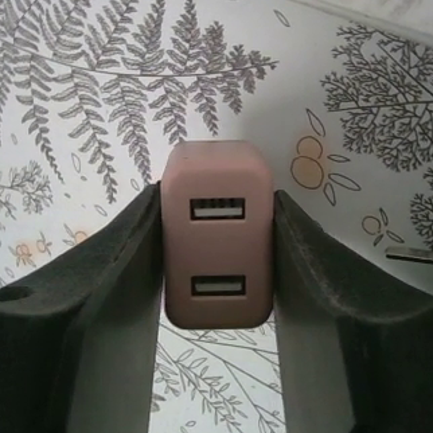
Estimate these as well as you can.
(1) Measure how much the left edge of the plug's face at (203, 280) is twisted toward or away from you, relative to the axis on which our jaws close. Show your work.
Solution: Normal (right, down, forward): (-0.04, 0.30, -0.95)
Line between the fingertips: (1.00, 0.01, -0.01)
Result: 1° away from me
